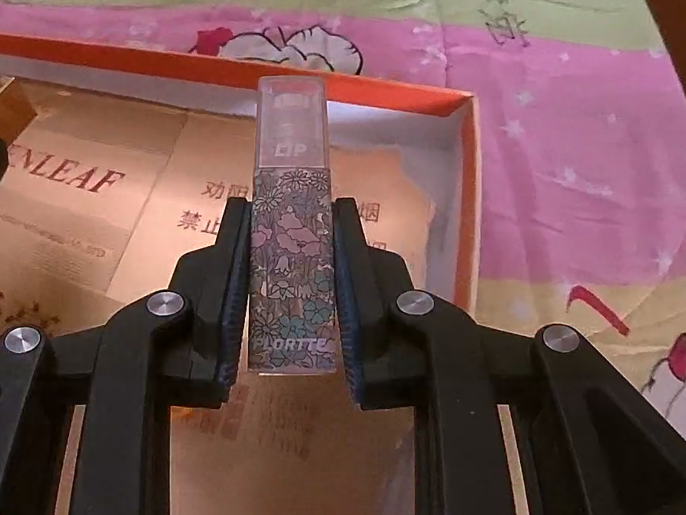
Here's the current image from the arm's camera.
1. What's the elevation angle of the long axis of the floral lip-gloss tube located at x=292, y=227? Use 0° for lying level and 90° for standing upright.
6°
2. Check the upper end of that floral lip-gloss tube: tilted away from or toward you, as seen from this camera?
away from me
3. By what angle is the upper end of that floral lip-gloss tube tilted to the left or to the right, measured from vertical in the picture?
to the left by 1°
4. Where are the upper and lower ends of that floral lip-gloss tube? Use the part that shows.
x=291, y=76 and x=295, y=376
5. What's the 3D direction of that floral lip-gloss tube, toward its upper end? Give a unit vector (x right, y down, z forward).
(-0.06, -0.97, 0.25)
